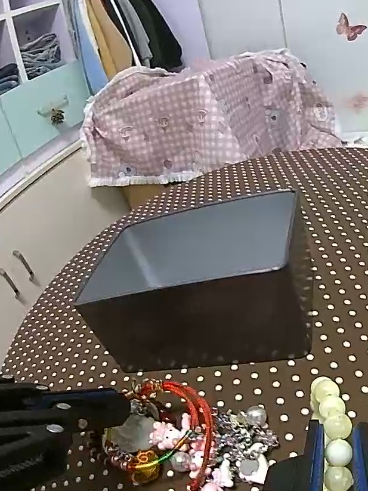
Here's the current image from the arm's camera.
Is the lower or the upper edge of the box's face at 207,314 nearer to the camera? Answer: upper
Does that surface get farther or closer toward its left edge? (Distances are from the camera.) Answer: farther
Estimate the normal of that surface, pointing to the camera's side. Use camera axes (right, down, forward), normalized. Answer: (-0.27, 0.55, -0.79)
